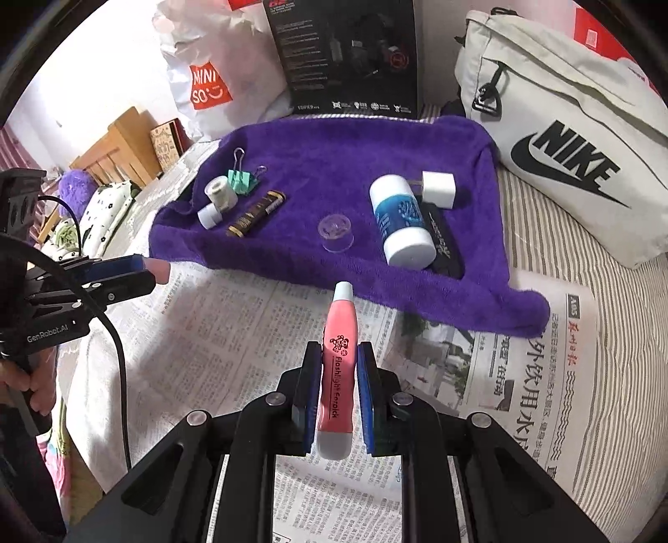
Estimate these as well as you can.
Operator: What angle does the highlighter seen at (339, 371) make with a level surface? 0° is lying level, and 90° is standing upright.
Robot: 1 deg
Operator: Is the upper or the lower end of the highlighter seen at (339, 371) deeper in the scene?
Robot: Upper
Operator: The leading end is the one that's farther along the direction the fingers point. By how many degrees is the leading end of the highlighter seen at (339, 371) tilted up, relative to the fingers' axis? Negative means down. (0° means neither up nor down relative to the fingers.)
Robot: 45
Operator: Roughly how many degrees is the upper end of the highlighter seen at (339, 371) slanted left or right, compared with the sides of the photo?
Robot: Right by 4 deg
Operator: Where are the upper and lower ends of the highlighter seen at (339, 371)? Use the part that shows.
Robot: (345, 282) and (333, 460)
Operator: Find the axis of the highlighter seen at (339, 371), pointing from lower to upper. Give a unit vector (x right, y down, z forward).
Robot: x=0.07, y=-0.84, z=0.54
